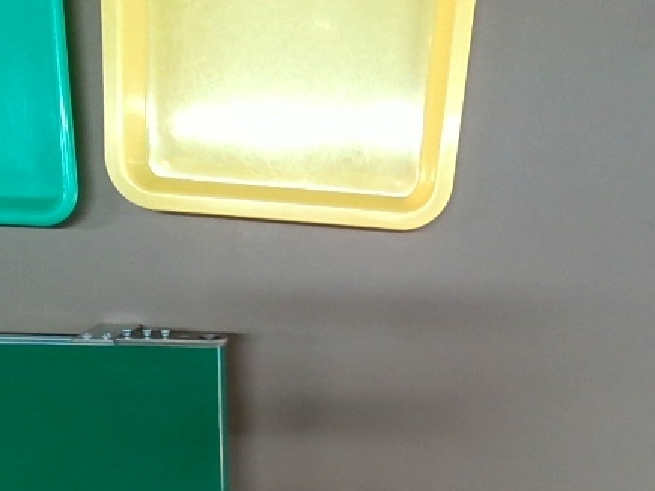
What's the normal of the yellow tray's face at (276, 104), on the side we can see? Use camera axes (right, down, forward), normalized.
(-0.03, 0.08, -1.00)
